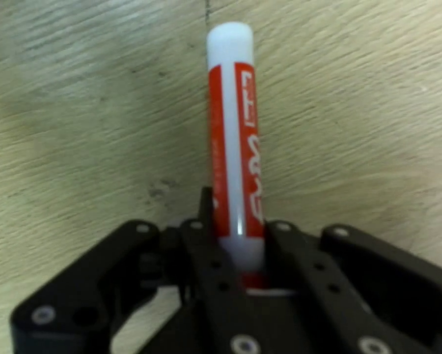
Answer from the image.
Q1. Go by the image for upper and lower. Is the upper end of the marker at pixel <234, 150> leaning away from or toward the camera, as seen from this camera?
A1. away

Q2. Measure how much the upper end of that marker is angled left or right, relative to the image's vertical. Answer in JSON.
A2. {"direction": "left", "degrees": 4}

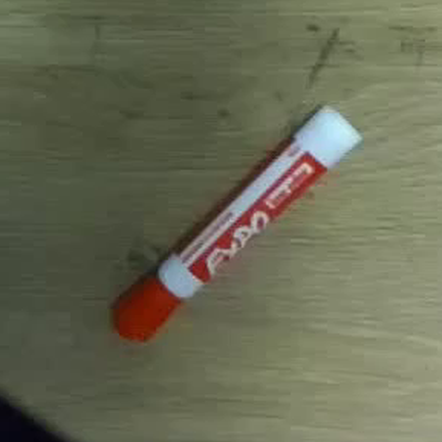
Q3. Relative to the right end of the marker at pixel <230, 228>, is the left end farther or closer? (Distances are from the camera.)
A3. farther

